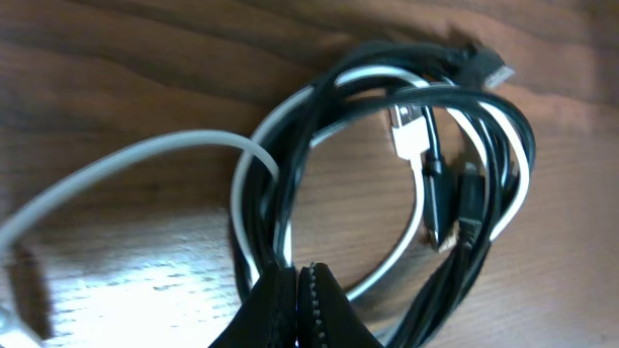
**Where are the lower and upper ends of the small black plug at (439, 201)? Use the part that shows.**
(440, 250) and (437, 153)

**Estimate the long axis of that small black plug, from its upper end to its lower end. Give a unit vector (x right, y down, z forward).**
[0.15, 0.93, 0.33]

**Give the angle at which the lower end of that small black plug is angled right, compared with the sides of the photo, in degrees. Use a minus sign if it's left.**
2

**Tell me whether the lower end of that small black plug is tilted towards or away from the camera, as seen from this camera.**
away

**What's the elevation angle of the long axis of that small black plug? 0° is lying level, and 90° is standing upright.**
1 deg

